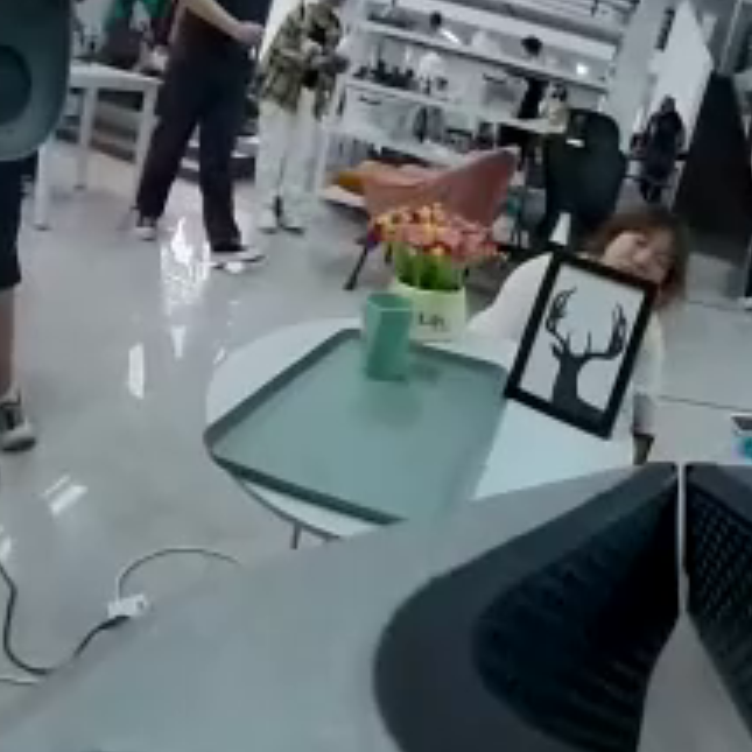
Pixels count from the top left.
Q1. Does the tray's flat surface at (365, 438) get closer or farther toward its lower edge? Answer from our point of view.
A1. closer

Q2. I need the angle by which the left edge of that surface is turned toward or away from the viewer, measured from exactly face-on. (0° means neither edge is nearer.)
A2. 7° toward

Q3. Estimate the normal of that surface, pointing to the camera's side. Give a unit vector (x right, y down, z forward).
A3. x=0.10, y=-0.89, z=-0.45

